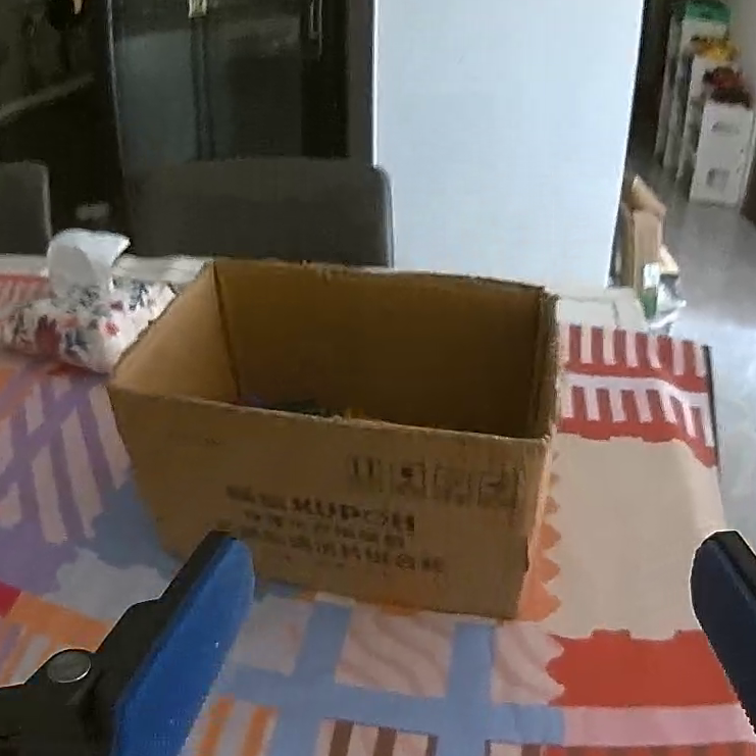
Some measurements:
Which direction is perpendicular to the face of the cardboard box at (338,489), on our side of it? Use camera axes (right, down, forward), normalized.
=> x=-0.24, y=0.60, z=-0.77
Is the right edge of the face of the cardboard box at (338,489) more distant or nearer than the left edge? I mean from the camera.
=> nearer
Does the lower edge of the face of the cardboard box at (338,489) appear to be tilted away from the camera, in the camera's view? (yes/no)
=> yes
